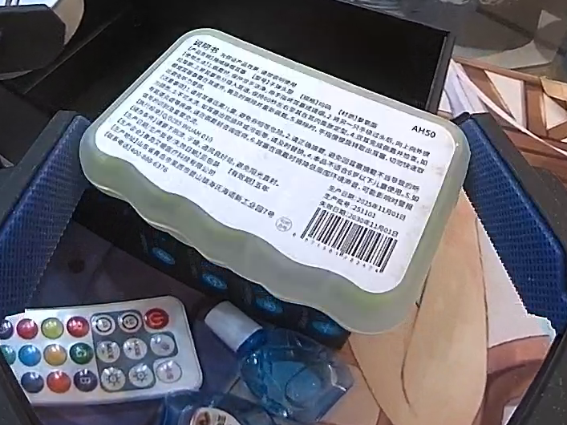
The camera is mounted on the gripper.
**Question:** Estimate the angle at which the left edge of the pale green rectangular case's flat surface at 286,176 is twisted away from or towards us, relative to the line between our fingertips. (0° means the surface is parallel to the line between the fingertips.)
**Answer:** 0 degrees

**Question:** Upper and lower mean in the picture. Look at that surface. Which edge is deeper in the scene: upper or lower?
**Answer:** Upper

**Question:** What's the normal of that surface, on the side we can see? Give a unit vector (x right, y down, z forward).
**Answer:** [0.02, -0.43, -0.90]

